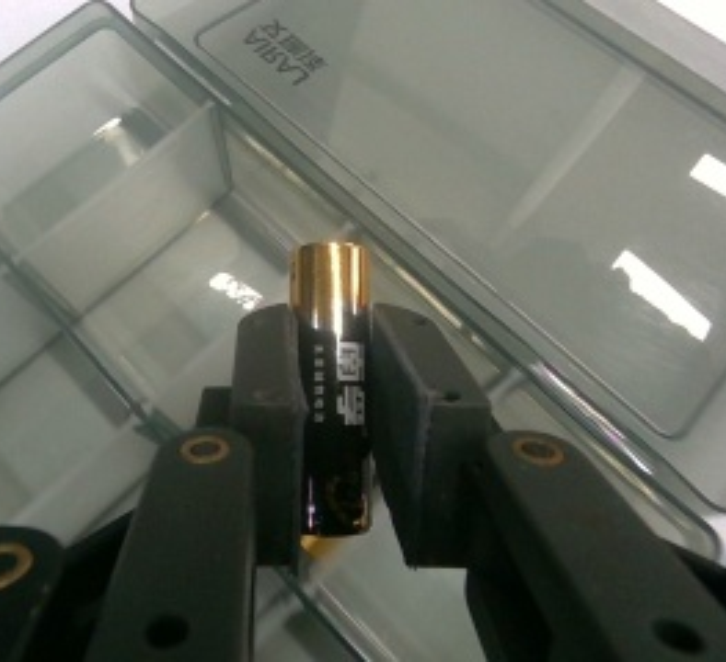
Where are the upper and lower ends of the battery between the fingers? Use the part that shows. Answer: (332, 243) and (341, 545)
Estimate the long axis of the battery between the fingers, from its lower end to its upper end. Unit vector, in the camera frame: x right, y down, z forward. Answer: [-0.04, -0.97, 0.23]
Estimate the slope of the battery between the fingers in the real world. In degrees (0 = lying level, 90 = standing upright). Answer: 4 degrees
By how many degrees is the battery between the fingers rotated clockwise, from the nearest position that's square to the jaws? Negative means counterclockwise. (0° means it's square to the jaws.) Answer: -1
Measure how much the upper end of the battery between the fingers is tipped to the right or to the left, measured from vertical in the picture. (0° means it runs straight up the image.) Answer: 2 degrees to the left
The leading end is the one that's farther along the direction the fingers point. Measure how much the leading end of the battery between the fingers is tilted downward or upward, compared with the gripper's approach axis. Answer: 58 degrees upward
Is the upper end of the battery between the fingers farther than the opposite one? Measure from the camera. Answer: yes
